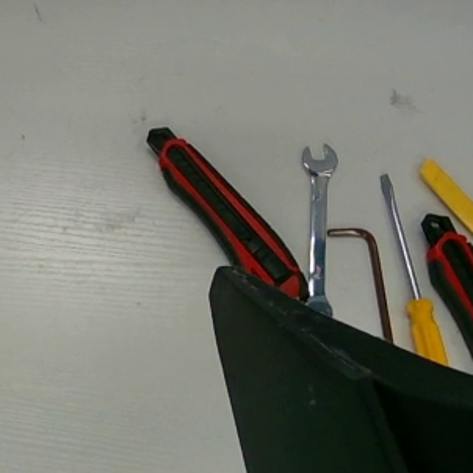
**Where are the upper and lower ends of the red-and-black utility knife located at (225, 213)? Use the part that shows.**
(149, 132) and (306, 298)

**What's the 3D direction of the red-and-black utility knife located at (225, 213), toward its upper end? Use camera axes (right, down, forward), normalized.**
x=-0.66, y=-0.73, z=0.14

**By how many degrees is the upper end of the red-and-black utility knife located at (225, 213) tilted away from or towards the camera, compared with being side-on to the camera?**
Away by 11°

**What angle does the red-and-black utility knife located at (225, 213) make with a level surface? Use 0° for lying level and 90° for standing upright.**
2°

